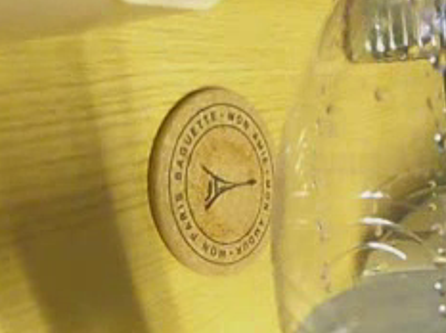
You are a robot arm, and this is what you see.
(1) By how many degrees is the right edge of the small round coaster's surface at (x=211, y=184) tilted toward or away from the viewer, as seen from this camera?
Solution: 51° away
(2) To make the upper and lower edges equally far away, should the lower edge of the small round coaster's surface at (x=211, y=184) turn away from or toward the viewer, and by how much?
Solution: turn it 5° away from the viewer
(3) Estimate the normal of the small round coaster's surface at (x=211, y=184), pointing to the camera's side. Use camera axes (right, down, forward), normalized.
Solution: x=0.79, y=-0.07, z=-0.62
